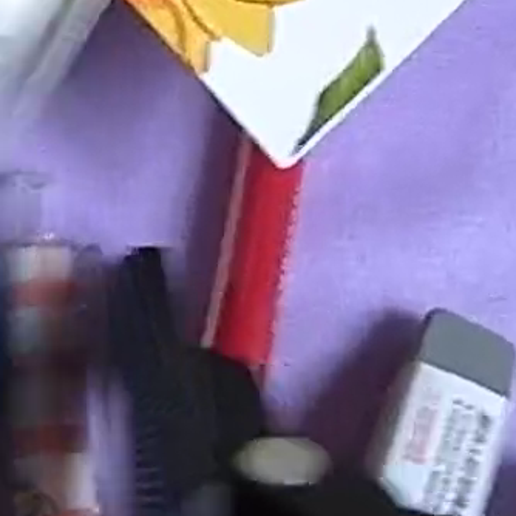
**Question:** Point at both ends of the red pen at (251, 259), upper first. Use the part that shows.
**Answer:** (269, 142) and (232, 376)

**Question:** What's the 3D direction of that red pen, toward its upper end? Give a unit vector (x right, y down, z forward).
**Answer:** (0.14, -0.94, 0.30)

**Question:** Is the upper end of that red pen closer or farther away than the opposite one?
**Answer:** farther away

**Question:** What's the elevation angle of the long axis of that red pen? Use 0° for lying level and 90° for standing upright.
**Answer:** 2°

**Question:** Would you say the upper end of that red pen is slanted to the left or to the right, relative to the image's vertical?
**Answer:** to the right

